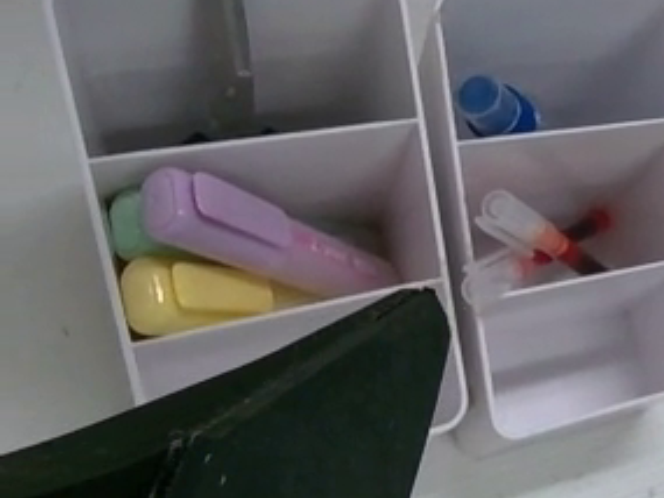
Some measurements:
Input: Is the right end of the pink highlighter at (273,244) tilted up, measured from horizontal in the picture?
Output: no
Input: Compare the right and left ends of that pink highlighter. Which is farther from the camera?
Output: right
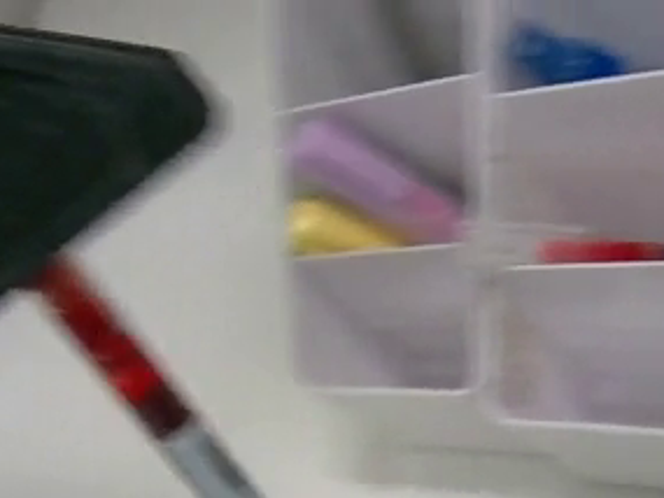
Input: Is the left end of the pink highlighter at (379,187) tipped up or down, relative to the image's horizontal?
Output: up
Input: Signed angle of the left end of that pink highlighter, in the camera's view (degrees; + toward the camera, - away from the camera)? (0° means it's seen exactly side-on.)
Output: 2
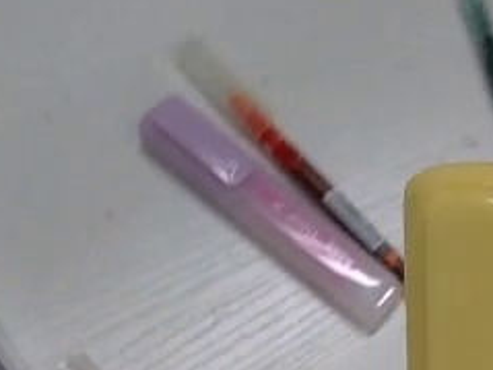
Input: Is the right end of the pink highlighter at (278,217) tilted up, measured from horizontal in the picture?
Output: no
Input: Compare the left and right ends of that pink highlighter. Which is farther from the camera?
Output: left
